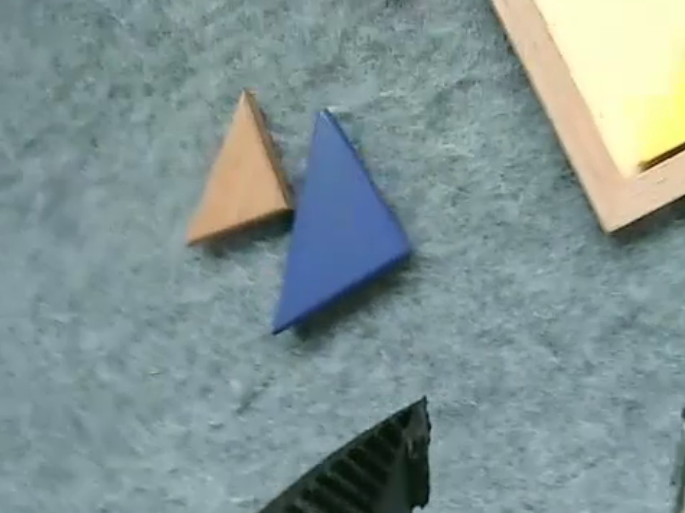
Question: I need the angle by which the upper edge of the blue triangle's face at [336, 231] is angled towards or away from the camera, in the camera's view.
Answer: 2° away from the camera

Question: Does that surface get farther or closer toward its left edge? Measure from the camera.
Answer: farther

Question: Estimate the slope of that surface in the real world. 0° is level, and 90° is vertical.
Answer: 4°

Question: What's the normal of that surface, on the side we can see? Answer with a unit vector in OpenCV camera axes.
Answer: (-0.32, 0.00, -0.95)

